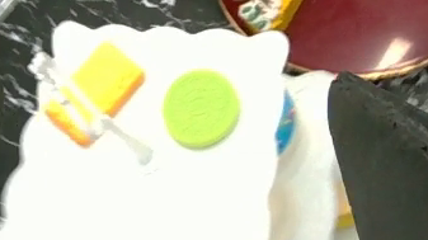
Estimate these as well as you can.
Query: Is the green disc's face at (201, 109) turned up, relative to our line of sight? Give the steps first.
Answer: Normal (right, down, forward): (-0.23, -0.32, -0.92)
Result: yes
